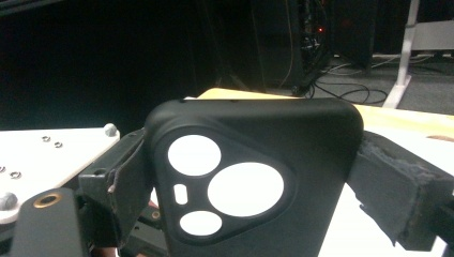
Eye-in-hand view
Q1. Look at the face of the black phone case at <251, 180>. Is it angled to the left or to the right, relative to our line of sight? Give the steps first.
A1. Normal (right, down, forward): x=0.09, y=0.36, z=-0.93
Result: To the right.

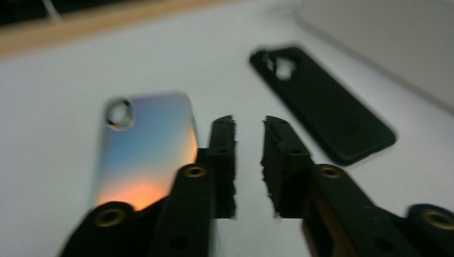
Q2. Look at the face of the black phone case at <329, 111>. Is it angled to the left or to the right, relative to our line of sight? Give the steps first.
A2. Normal (right, down, forward): x=0.11, y=-0.61, z=-0.78
Result: To the right.

